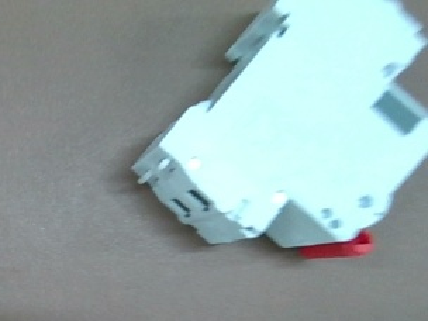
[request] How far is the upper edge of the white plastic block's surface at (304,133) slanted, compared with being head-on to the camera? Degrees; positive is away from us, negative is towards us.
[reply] 14
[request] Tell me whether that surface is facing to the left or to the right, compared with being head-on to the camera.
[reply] right
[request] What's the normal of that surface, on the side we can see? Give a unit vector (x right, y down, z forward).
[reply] (0.37, -0.19, -0.91)
